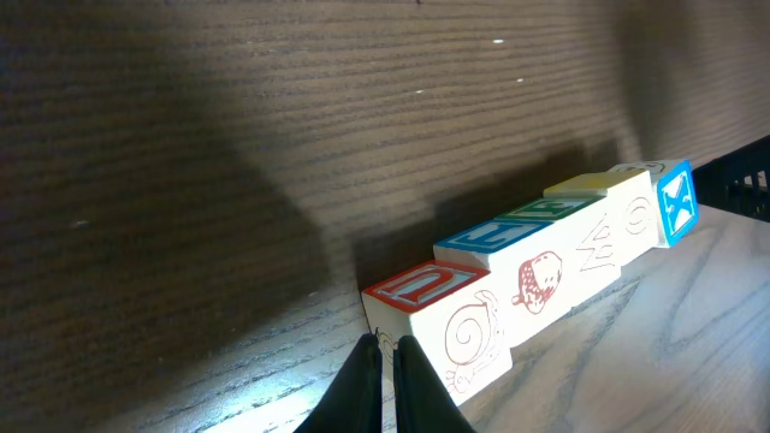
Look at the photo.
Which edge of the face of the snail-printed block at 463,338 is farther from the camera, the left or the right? the right edge
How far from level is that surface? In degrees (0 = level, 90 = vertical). 2 degrees
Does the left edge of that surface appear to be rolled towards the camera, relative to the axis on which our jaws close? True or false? true
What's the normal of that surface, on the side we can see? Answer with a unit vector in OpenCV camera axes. x=0.48, y=0.00, z=-0.88
